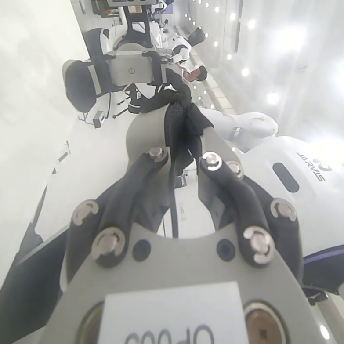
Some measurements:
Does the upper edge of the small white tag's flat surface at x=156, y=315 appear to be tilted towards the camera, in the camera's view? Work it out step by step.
Normal (right, down, forward): [-0.08, -0.74, -0.67]
Result: no
